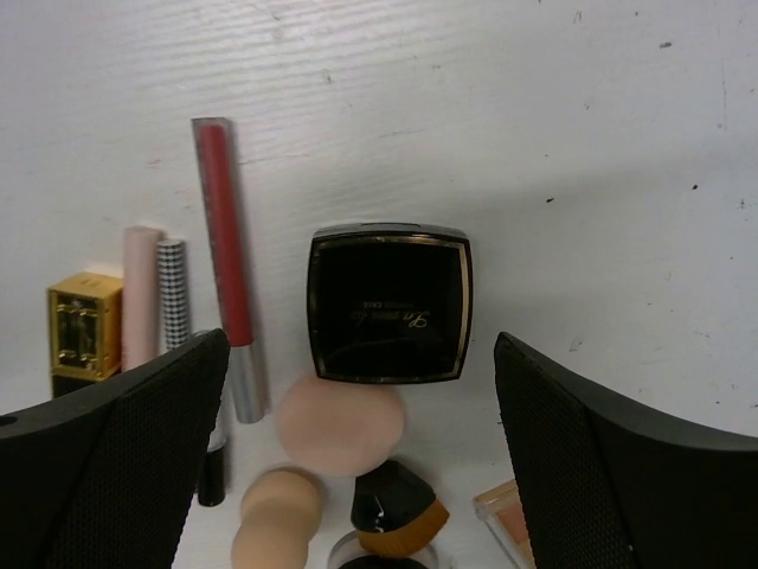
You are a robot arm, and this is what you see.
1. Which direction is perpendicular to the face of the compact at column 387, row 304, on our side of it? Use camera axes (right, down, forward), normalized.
x=-0.02, y=0.29, z=-0.96
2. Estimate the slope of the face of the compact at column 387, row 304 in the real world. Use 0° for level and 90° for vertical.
1 degree
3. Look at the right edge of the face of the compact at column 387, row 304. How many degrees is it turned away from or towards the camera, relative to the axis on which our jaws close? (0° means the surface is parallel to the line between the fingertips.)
1 degree towards
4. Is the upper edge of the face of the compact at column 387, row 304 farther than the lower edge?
no
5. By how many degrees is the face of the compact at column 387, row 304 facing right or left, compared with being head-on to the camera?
0 degrees
